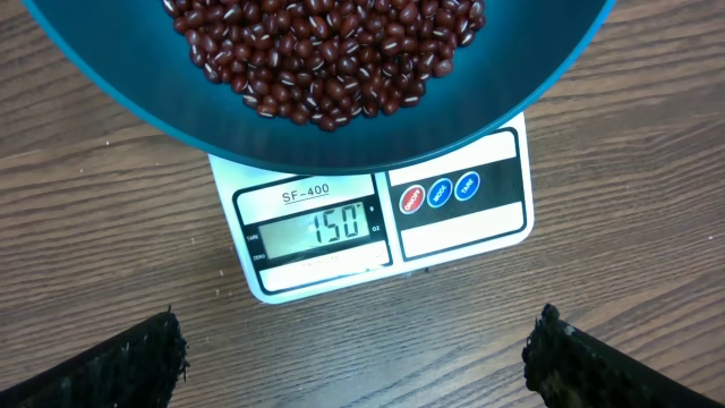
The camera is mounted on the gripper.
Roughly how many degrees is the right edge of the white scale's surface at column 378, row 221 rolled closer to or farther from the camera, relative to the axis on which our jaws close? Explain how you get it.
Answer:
Normal (right, down, forward): [0.10, 0.22, -0.97]
Line between the fingertips: [1.00, 0.01, 0.00]
Result: 6° farther.
